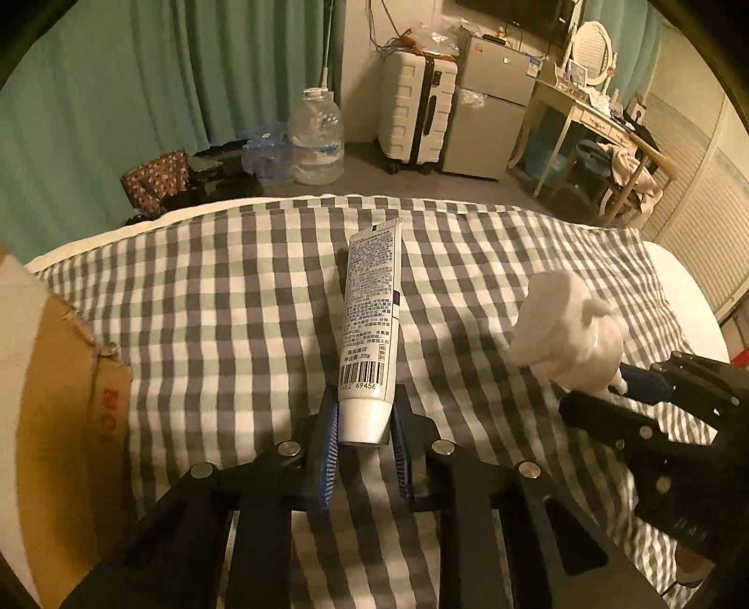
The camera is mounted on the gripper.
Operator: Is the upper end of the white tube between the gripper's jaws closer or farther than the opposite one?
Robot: Farther
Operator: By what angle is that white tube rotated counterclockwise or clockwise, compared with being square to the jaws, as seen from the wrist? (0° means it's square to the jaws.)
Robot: Clockwise by 5°
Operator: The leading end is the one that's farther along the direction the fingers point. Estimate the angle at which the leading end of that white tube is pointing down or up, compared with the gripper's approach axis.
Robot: Up by 47°
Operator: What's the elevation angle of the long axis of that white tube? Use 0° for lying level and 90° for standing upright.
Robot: 0°
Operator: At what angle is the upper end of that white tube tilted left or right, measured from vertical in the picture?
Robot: Right by 4°
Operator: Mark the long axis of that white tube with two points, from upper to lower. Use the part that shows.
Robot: (375, 217) and (361, 445)
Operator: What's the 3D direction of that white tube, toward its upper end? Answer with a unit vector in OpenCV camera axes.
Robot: (0.05, -0.85, 0.52)
